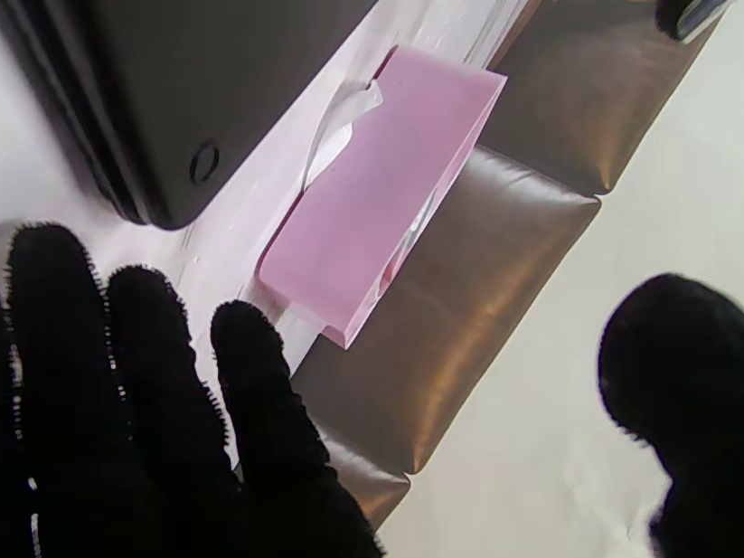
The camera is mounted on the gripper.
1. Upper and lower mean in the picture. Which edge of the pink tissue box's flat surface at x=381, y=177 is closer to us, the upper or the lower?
Lower.
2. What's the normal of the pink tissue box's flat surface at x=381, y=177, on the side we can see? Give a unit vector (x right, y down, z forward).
x=-0.02, y=-0.26, z=-0.97
